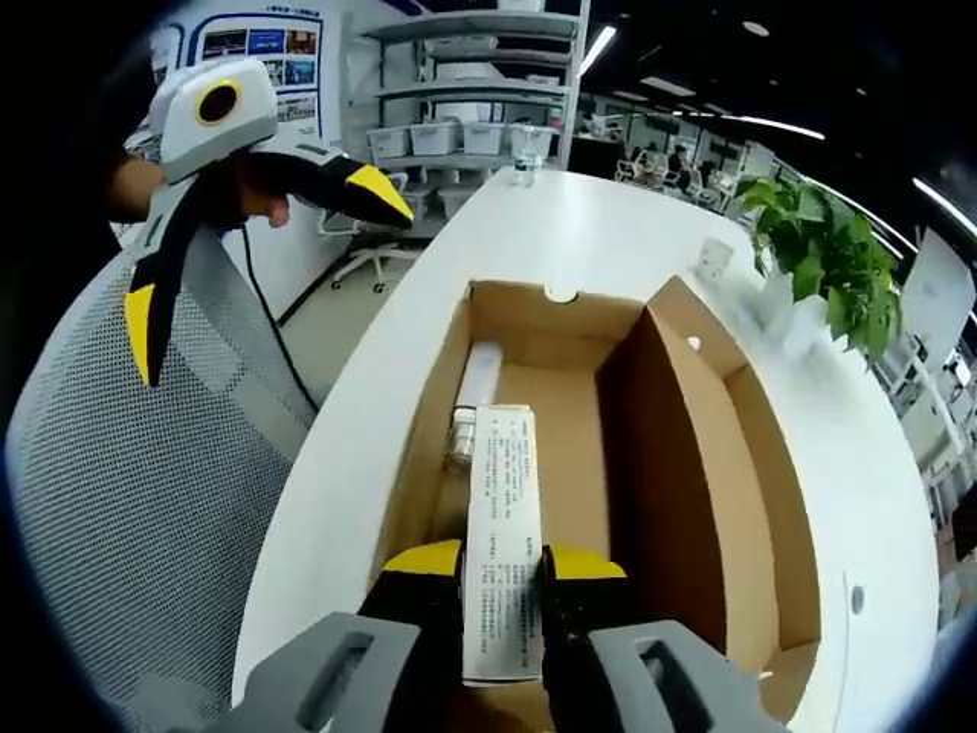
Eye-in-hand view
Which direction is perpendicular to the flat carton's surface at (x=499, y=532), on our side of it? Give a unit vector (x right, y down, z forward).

x=0.07, y=-0.73, z=-0.68

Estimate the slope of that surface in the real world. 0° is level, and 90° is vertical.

2°

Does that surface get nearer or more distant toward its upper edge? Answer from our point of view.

more distant

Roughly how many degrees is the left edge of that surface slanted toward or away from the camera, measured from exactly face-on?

6° toward

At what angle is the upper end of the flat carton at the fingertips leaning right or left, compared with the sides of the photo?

1° left

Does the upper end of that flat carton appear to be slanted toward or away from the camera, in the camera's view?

away

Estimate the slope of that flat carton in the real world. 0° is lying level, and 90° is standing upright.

1°

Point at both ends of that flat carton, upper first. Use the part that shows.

(x=501, y=405) and (x=505, y=687)

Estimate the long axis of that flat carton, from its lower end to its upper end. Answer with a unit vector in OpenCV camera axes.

x=0.02, y=-0.68, z=0.73

